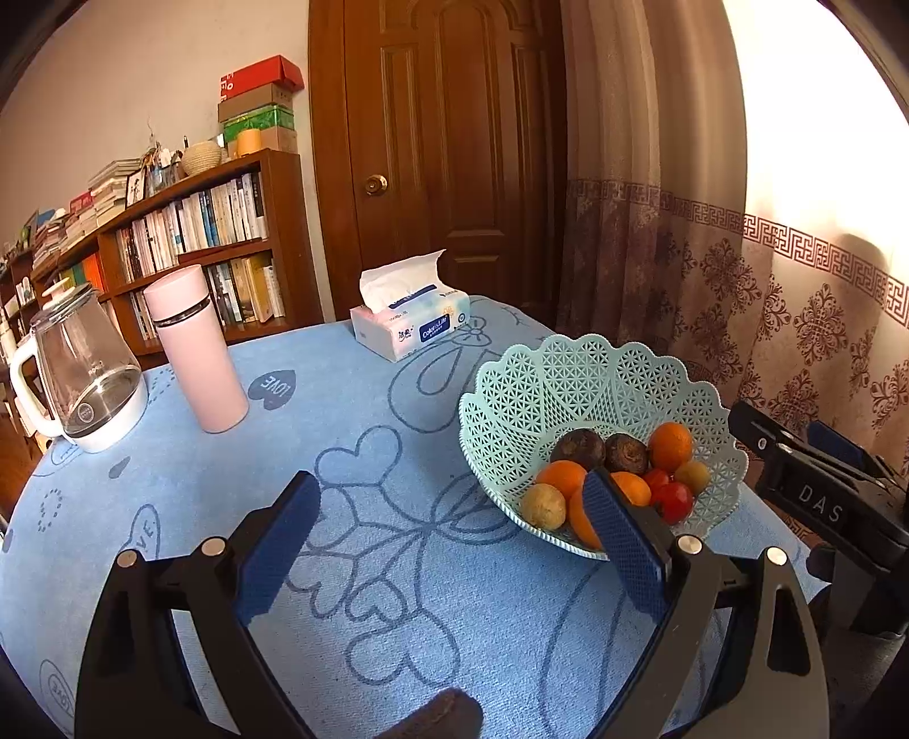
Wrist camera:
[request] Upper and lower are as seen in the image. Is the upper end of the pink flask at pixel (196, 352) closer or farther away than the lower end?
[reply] closer
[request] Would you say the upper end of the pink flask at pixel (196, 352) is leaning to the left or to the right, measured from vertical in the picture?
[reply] to the left
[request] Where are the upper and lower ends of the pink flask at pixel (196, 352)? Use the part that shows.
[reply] (172, 272) and (228, 430)
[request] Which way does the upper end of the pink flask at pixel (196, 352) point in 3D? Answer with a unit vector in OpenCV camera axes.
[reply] [-0.01, -0.85, -0.52]
